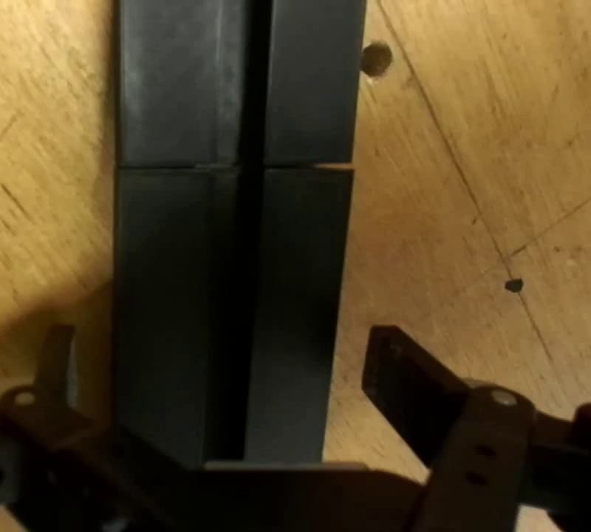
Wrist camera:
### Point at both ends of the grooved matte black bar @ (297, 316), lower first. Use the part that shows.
(280, 468) and (315, 168)

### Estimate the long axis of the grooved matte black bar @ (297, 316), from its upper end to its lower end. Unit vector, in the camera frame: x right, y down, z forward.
(-0.10, 0.98, 0.19)

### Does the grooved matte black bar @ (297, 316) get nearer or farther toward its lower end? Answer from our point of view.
farther

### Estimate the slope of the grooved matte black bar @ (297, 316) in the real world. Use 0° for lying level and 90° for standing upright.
0 degrees

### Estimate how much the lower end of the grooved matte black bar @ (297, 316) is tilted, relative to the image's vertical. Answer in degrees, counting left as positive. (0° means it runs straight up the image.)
7

